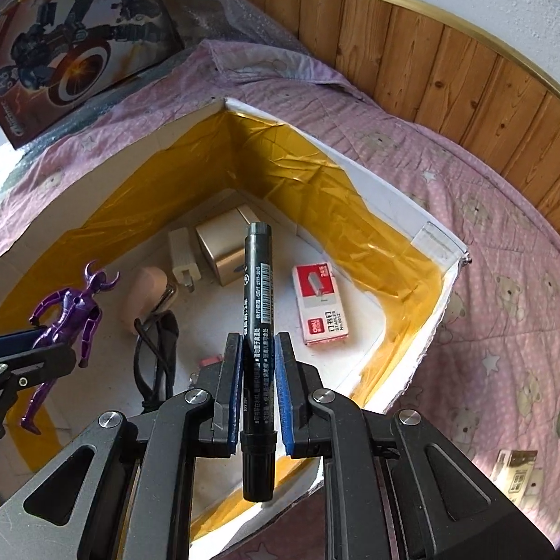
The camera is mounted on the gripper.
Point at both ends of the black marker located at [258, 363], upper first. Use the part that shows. [258, 222] and [258, 501]
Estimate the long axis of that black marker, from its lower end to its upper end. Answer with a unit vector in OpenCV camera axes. (-0.03, -0.90, 0.43)
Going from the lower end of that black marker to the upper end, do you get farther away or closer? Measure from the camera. farther away
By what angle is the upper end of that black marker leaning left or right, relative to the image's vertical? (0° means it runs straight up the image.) 0°
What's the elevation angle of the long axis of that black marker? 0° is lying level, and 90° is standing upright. 0°
